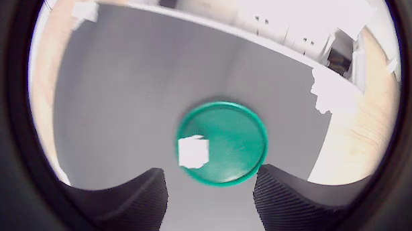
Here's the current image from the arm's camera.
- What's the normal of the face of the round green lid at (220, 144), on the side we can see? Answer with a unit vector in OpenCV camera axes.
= (-0.06, -0.01, -1.00)
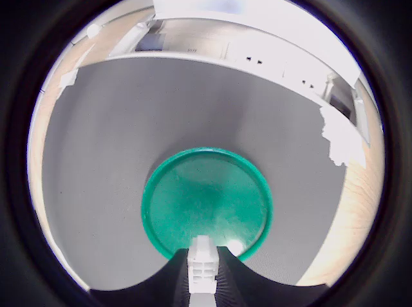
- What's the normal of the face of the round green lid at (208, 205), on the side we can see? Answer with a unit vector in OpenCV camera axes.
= (-0.09, -0.13, -0.99)
